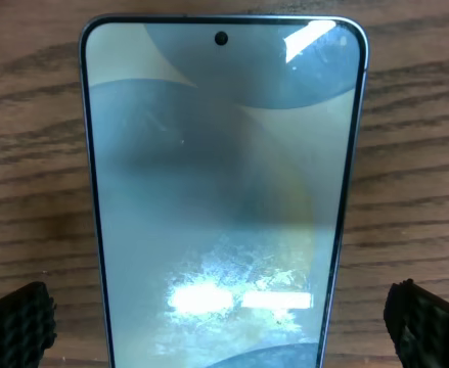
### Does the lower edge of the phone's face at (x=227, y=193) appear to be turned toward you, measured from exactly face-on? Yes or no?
no

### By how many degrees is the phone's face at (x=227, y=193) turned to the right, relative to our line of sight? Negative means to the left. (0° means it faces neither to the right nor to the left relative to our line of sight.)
1

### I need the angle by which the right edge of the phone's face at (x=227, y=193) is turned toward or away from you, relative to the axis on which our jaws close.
toward by 2°

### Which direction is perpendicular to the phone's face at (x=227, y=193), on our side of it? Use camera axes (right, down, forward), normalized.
x=0.00, y=0.30, z=-0.95

